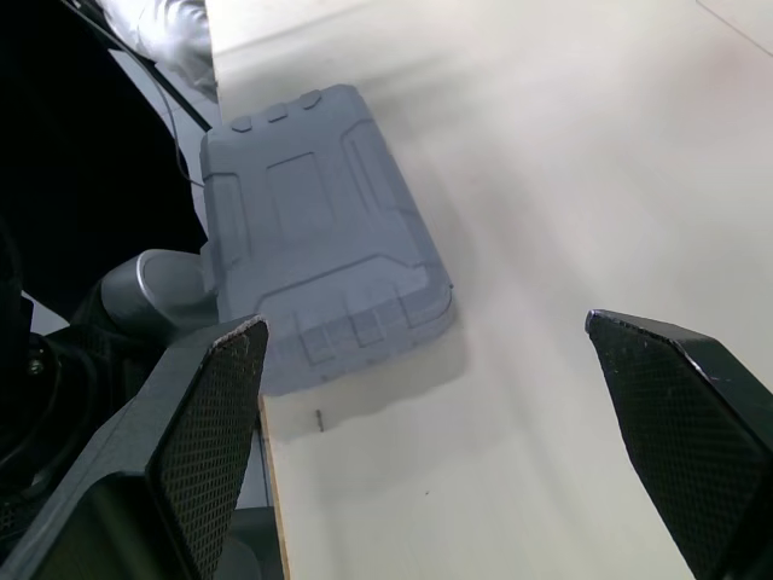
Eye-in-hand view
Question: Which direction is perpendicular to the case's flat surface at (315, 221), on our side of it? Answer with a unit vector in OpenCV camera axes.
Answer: (-0.20, -0.52, -0.83)

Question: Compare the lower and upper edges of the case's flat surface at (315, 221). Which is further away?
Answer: upper

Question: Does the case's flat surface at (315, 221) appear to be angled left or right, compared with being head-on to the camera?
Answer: left

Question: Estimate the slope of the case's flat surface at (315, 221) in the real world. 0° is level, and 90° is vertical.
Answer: 6 deg

